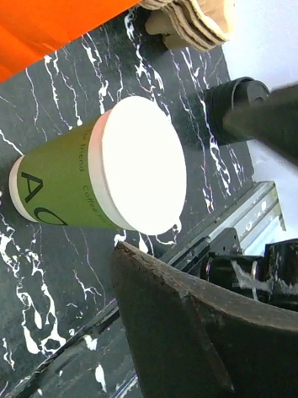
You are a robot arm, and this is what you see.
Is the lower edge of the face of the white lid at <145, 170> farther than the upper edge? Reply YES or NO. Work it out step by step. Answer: Normal (right, down, forward): (0.81, -0.10, -0.58)
Result: NO
